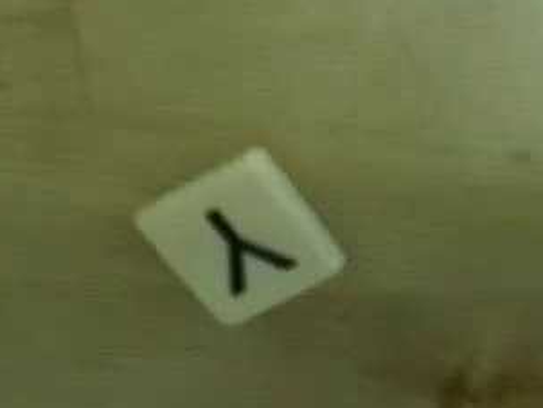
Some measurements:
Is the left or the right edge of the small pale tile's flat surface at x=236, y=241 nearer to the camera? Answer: right
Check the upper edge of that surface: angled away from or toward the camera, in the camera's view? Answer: toward
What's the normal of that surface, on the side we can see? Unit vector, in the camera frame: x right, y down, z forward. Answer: [-0.22, 0.39, -0.89]
